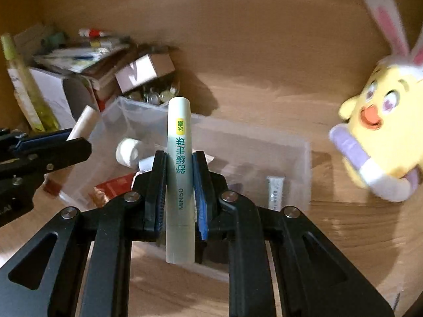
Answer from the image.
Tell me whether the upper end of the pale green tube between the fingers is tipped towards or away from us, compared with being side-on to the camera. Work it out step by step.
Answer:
Ends: upper (x=177, y=97); lower (x=181, y=263)
Axis, lower to upper (right, down, forward): x=-0.09, y=-0.95, z=0.28
Result: away from us
